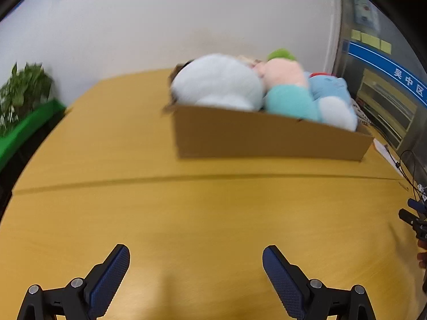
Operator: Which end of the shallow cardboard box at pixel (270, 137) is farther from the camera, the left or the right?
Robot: Right.
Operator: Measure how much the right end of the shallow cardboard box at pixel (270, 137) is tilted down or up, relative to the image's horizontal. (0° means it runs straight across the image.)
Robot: Down by 5°.
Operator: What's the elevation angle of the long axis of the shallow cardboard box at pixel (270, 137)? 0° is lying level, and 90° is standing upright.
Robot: 2°.
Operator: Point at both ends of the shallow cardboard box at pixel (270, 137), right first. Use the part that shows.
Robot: (370, 154) and (167, 135)
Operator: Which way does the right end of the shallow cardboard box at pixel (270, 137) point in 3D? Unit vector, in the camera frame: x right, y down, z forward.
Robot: [0.98, -0.02, 0.20]
